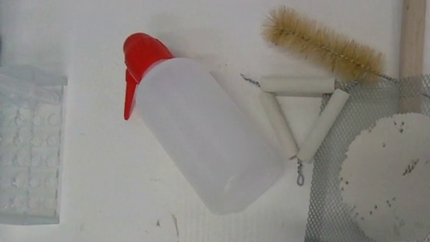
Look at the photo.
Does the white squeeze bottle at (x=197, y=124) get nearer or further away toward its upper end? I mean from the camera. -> Further away.
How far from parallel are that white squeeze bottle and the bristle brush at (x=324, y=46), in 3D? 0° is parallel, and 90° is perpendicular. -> 17 degrees.
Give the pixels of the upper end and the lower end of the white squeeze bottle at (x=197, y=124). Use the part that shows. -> (x=125, y=39) and (x=259, y=196)
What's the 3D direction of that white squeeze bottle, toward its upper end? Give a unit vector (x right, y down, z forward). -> (-0.57, -0.64, 0.52)
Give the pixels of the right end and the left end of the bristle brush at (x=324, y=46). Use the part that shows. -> (x=381, y=72) and (x=265, y=19)
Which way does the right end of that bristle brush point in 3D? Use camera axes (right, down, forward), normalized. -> (0.76, 0.42, -0.49)
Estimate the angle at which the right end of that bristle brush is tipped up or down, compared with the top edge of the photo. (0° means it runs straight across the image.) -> Down by 25 degrees.
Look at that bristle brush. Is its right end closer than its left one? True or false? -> True.
